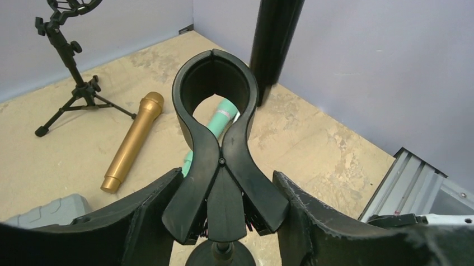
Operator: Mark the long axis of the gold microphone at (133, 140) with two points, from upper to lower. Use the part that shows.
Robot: (158, 93) and (106, 192)
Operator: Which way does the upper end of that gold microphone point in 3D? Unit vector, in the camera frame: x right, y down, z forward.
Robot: [0.18, -0.79, 0.59]
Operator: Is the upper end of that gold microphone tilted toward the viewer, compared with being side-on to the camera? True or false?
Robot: False
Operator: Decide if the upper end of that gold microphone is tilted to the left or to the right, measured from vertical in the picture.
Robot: To the right
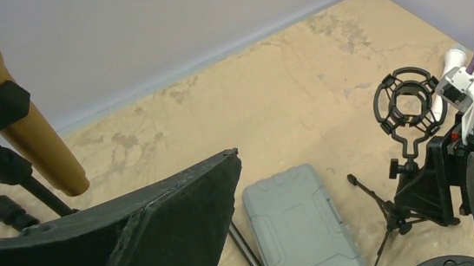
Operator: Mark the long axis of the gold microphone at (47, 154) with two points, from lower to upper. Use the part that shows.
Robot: (82, 193) and (10, 111)
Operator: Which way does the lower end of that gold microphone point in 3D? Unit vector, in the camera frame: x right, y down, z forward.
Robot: [0.14, 0.63, 0.77]
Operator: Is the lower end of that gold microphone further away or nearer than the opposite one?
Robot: Further away
